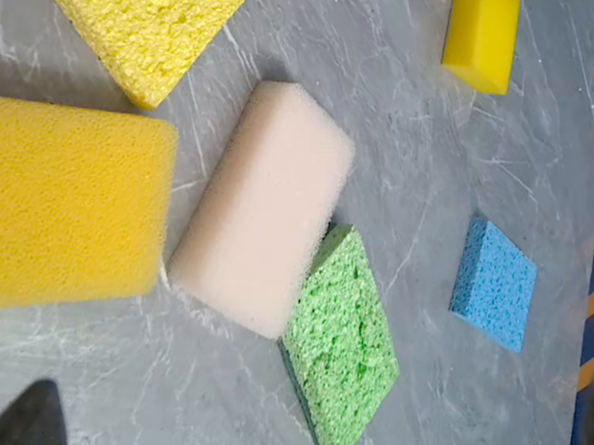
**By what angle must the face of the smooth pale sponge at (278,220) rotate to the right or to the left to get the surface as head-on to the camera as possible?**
Turn it 45° left.

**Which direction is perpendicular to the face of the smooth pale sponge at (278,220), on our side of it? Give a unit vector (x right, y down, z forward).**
x=0.71, y=0.15, z=-0.68

